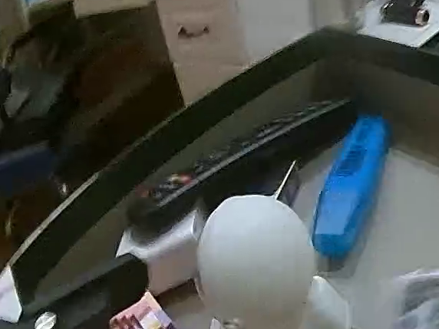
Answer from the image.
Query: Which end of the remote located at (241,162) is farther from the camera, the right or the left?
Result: The right end.
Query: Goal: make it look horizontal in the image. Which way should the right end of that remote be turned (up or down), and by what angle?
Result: Turn it 27° down.
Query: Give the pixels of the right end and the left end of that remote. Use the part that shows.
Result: (358,109) and (130,224)
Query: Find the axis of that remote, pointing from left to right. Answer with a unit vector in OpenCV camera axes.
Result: (0.85, -0.37, 0.37)
